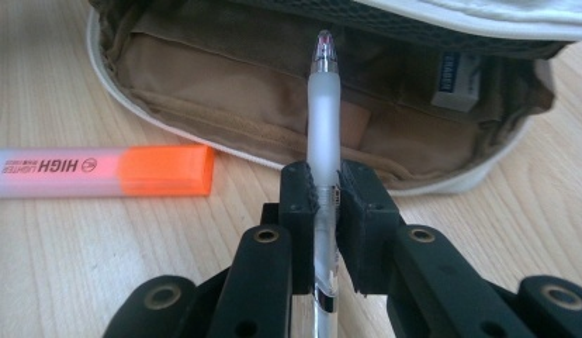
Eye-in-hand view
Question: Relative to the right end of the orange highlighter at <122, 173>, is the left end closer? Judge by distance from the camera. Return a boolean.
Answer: false

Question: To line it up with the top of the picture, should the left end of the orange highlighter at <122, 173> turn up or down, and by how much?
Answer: turn it up by 1 degree

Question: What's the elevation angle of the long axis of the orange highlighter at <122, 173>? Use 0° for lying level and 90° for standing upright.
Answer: 0 degrees

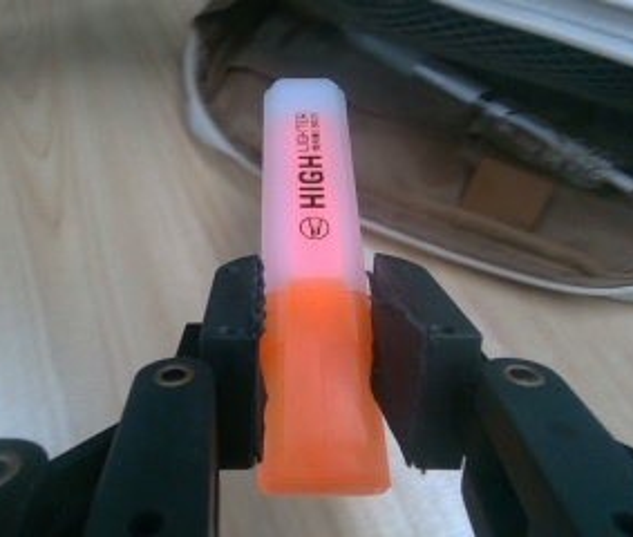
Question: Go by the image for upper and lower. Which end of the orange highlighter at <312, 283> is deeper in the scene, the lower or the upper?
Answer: upper

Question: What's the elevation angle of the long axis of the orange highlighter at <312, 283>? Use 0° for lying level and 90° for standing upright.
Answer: 2 degrees

